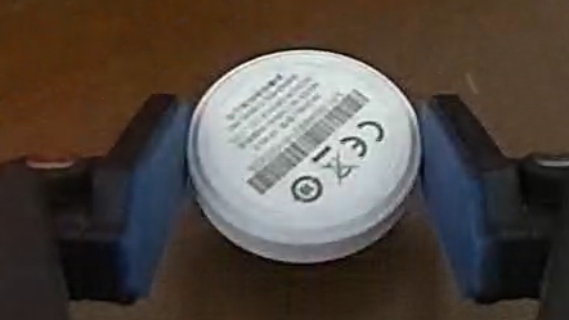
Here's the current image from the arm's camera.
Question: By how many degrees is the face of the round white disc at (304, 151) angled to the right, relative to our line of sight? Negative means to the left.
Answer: -2

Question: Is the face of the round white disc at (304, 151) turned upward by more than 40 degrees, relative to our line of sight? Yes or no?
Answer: no

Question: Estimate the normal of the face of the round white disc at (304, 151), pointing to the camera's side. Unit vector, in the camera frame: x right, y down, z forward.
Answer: [-0.05, -0.50, -0.87]

